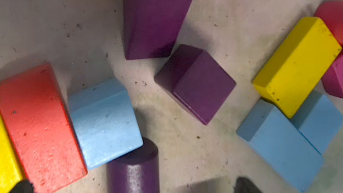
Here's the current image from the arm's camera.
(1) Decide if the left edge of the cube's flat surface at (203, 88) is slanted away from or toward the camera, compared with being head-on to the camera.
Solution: toward
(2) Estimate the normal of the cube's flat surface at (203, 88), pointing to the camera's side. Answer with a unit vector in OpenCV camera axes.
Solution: (0.42, 0.26, -0.87)
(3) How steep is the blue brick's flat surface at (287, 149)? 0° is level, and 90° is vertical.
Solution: 1°
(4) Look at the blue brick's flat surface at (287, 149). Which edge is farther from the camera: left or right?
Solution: right
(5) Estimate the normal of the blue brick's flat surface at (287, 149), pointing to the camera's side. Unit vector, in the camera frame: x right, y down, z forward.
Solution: (0.38, 0.29, -0.88)
